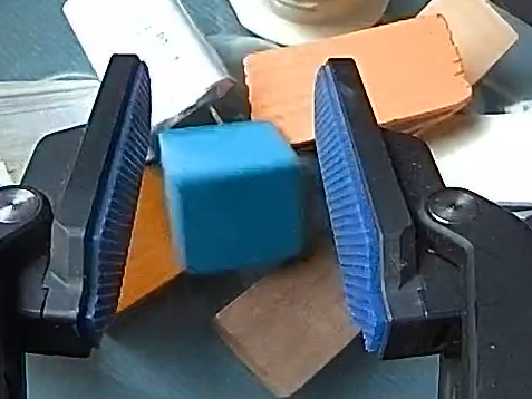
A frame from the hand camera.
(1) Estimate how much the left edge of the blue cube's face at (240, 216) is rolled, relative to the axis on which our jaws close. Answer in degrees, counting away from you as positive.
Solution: -9
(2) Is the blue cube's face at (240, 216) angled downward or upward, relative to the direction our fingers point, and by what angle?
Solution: 1° up
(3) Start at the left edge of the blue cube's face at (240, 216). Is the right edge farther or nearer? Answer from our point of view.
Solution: Farther
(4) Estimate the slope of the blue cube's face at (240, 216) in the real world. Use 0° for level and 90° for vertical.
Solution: 58°
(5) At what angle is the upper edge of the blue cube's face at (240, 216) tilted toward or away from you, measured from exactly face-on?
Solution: 41° toward
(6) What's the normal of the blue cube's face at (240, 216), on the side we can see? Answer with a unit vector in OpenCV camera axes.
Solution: (0.21, 0.63, -0.75)
